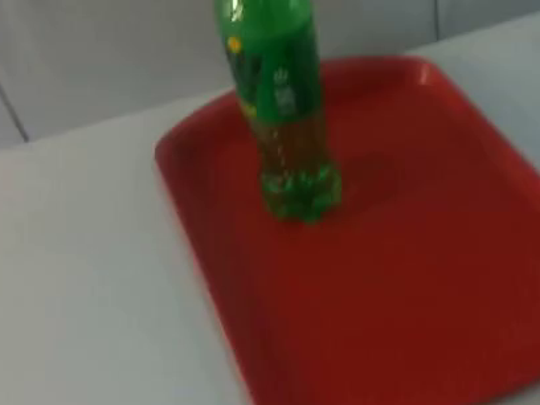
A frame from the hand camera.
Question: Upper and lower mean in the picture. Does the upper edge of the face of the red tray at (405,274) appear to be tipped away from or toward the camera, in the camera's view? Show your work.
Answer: Normal (right, down, forward): (-0.17, -0.76, -0.63)
Result: Away.

